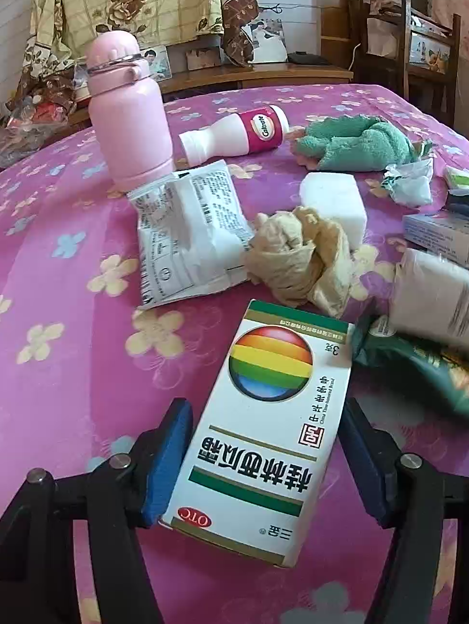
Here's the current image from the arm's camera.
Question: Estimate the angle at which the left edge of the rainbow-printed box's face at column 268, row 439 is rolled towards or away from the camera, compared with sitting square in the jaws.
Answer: 3° away from the camera

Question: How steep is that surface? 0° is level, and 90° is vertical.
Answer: 2°

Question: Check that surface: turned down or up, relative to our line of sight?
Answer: Up

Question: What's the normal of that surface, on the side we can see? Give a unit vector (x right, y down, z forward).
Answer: x=-0.11, y=-0.61, z=-0.79

